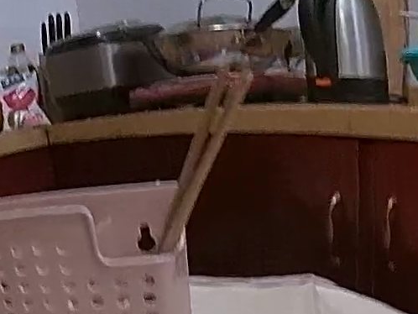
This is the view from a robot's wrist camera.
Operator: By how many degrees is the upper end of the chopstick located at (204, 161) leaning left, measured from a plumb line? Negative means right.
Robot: -29
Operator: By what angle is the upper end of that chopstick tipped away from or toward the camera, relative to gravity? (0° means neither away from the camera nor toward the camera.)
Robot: toward the camera by 21 degrees
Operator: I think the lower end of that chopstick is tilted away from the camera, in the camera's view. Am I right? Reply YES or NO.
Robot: YES
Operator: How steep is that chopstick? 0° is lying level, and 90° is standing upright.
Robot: 56 degrees
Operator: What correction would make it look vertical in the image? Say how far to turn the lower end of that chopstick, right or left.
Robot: turn it right by 26 degrees
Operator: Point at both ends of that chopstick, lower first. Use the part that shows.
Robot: (161, 253) and (248, 71)
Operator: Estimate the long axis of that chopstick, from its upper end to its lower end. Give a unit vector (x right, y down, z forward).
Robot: x=-0.39, y=0.82, z=0.41
